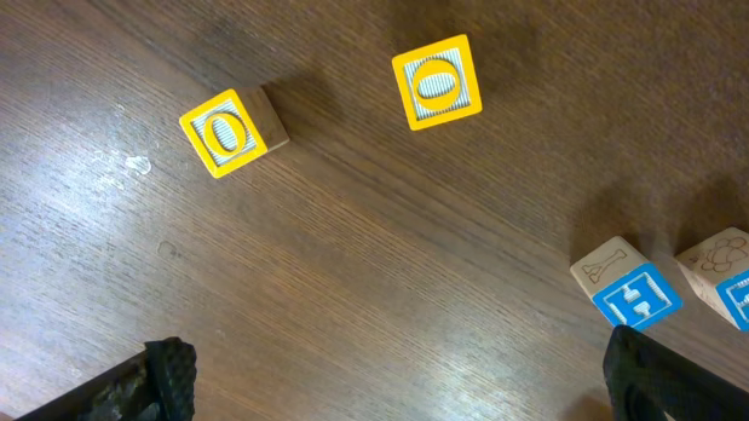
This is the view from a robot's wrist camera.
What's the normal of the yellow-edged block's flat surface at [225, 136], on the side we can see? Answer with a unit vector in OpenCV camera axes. (-0.10, 0.34, -0.94)
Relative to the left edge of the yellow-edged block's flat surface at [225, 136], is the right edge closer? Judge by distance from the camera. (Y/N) Y
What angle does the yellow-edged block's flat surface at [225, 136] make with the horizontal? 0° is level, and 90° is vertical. 2°.
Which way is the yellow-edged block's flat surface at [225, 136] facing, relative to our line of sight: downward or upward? Downward.
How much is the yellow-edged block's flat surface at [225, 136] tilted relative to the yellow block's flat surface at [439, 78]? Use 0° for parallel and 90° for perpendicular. 1°.
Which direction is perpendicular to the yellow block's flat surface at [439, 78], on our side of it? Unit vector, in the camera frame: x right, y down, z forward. (-0.12, 0.33, -0.94)
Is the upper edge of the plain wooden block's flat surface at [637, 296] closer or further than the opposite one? Closer.
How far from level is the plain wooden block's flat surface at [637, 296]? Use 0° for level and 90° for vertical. 1°.
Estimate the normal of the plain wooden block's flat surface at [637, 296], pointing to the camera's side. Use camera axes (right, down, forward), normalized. (-0.15, 0.32, -0.94)
